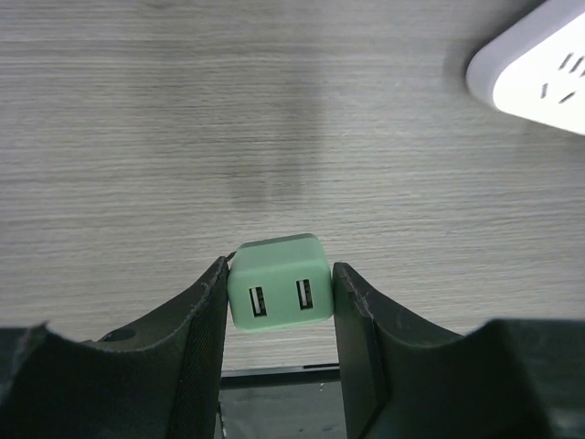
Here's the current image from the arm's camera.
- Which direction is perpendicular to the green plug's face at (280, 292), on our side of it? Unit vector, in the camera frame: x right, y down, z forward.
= [0.03, 0.16, -0.99]
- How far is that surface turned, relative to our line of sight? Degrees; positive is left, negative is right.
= 0
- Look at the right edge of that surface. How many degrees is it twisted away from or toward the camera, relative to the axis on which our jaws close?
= 1° away
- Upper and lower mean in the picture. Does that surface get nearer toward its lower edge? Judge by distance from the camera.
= no
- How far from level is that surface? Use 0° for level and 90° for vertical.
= 18°
